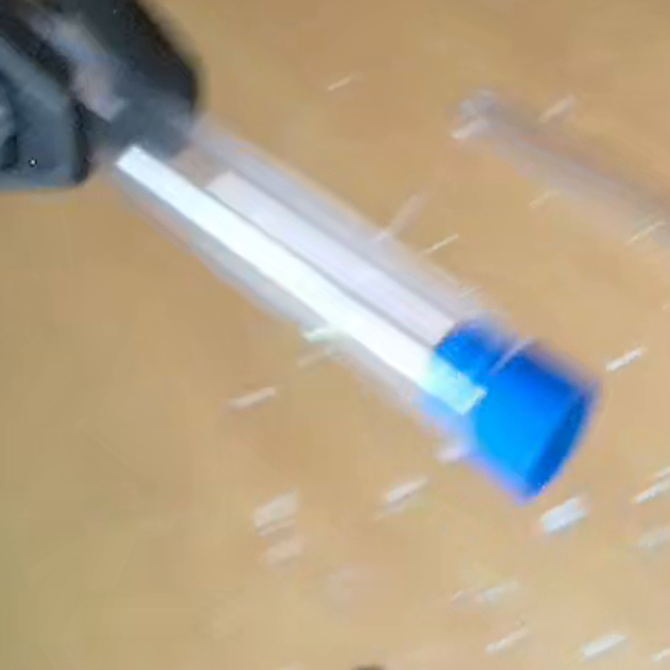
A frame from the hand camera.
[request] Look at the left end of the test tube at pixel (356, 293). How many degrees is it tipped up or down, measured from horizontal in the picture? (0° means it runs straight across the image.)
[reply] 37° up
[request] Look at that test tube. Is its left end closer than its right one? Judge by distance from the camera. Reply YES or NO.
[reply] NO
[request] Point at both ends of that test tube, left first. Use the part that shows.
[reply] (137, 125) and (569, 456)
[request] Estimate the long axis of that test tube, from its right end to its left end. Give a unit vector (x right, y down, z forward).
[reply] (-0.70, -0.53, 0.48)
